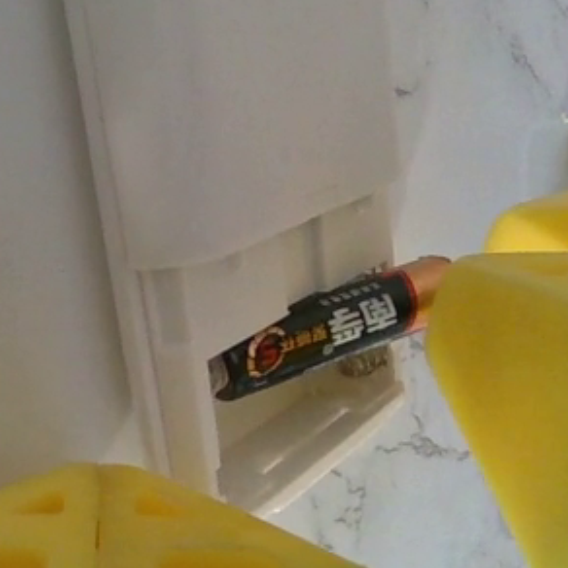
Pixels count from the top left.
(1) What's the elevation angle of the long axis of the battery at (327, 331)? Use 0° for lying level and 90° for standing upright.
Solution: 18°.
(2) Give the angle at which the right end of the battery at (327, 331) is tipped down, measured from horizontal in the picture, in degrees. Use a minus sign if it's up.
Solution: -24
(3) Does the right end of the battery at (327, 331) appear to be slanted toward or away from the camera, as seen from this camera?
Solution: Away.
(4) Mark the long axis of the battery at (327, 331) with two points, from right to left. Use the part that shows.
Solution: (455, 273) and (208, 384)
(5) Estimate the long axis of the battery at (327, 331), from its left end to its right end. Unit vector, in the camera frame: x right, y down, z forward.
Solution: x=0.77, y=-0.32, z=0.55
